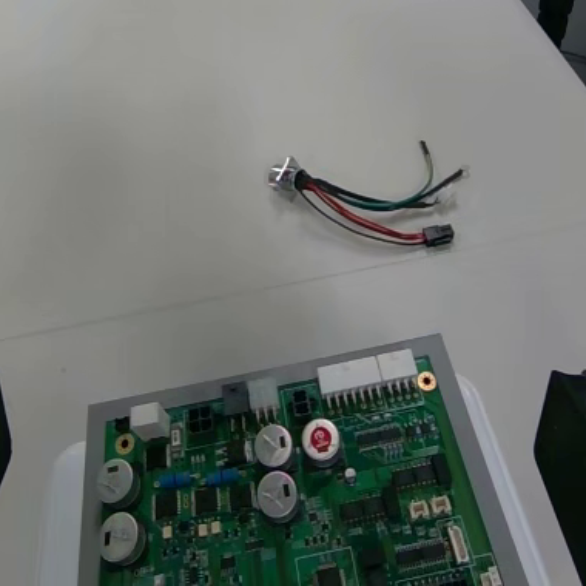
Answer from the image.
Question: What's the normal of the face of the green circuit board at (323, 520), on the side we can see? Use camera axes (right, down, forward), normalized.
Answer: (-0.10, -0.43, -0.90)

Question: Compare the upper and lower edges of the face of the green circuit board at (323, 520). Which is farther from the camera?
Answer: upper

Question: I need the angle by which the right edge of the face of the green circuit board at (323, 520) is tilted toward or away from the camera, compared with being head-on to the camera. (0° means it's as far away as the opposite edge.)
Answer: 4 degrees toward

